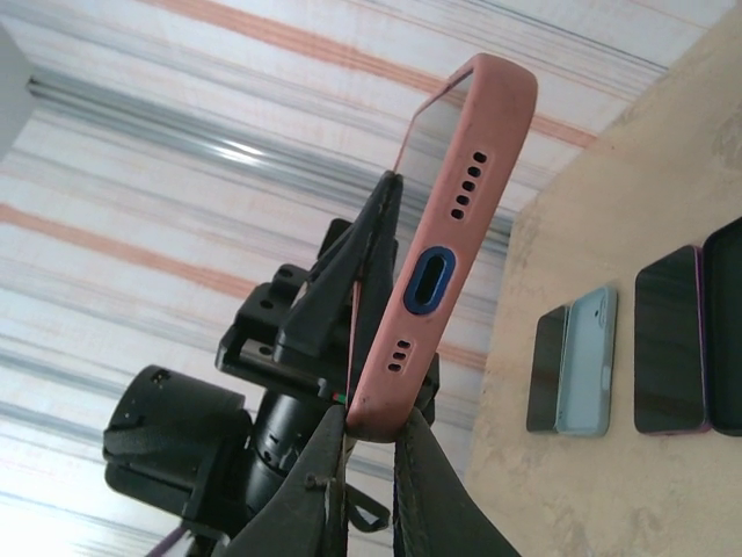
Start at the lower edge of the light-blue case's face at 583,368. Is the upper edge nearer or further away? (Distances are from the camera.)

Further away

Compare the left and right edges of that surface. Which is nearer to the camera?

Right

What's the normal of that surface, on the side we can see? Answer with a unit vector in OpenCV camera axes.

[-0.95, -0.30, -0.06]

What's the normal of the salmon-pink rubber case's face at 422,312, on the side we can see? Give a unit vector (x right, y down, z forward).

[0.00, 0.32, -0.95]

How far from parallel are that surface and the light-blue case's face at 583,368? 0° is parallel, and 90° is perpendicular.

88°

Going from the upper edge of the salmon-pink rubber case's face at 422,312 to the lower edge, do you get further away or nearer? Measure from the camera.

Further away

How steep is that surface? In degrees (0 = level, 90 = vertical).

87°

